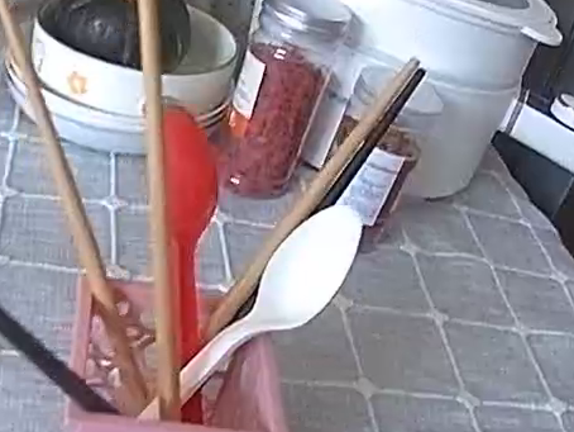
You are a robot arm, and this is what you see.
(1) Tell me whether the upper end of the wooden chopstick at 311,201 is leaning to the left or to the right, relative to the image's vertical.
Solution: To the right
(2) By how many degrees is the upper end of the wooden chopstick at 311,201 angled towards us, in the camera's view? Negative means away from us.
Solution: -10
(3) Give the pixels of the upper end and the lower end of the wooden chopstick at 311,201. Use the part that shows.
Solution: 420,64 and 200,338
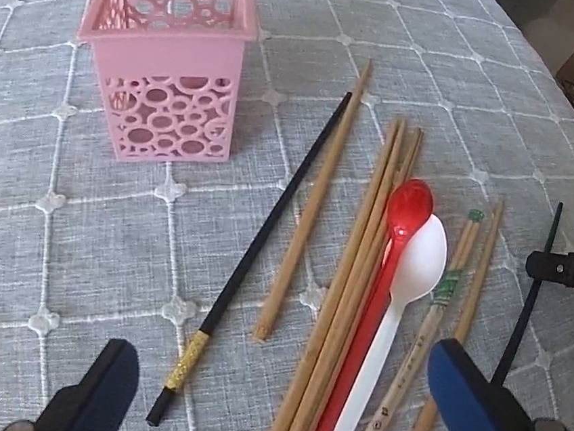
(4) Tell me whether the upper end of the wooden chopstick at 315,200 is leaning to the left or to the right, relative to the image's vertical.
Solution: To the right
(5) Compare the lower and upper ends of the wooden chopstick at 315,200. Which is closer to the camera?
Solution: The lower end
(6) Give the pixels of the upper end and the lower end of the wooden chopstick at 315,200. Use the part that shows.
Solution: 371,60 and 257,340
